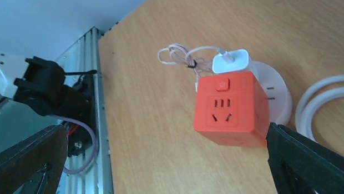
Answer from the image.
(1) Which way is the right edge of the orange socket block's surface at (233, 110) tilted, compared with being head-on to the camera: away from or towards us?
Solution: towards us
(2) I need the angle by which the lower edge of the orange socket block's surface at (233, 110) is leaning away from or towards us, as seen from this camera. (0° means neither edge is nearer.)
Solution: towards us by 19°
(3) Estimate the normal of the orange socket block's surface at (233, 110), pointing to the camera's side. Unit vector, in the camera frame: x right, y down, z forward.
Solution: [-0.52, -0.36, -0.77]
